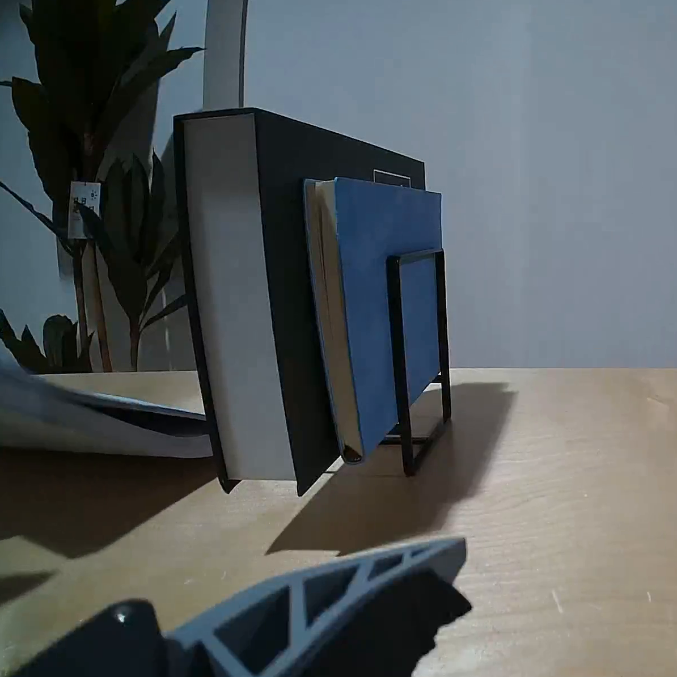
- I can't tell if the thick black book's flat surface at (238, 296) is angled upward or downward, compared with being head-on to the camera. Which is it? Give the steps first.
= Normal (right, down, forward): [-0.35, 0.19, -0.92]
Result: Downward.
